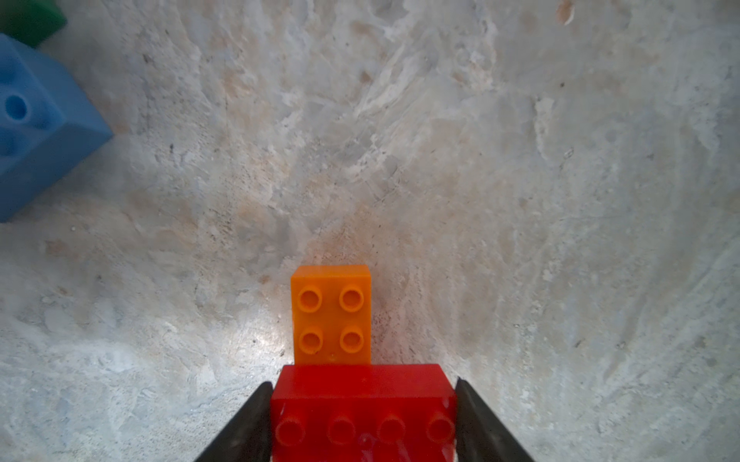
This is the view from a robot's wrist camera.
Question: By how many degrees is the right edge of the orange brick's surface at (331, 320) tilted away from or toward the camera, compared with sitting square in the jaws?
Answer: away from the camera by 1 deg

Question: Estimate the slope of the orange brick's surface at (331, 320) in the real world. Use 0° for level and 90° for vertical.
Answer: 5 deg

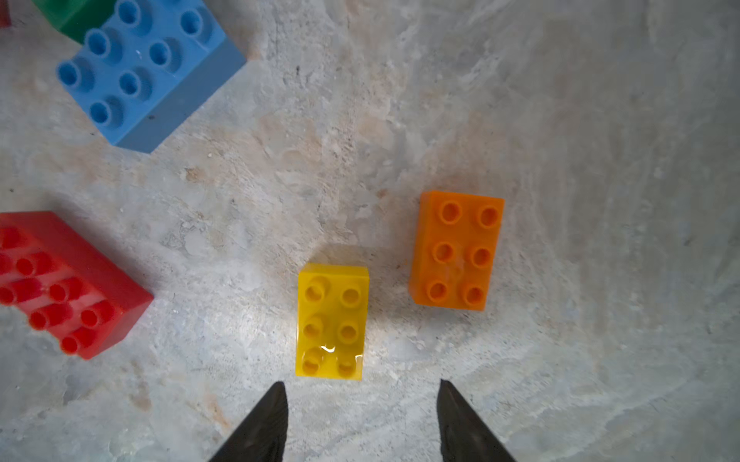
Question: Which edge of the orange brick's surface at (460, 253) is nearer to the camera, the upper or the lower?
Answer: the upper edge

